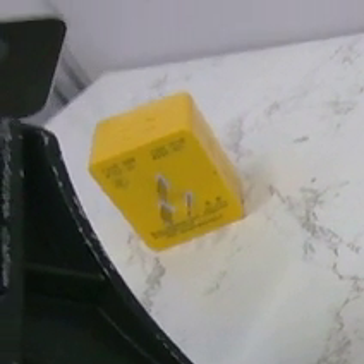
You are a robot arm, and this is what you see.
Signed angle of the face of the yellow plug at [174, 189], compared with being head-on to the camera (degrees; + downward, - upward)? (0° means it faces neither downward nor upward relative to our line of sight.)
25
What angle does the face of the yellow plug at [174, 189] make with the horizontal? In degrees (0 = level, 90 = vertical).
90°.
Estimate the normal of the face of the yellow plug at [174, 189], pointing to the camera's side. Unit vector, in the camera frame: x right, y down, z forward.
[0.01, 0.41, -0.91]
